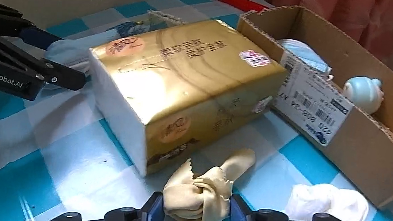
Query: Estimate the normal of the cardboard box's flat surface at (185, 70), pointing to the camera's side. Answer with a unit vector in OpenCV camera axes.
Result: x=0.15, y=-0.68, z=-0.72
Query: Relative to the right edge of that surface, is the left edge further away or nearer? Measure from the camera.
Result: Nearer.
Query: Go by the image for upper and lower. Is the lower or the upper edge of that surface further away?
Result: Upper.
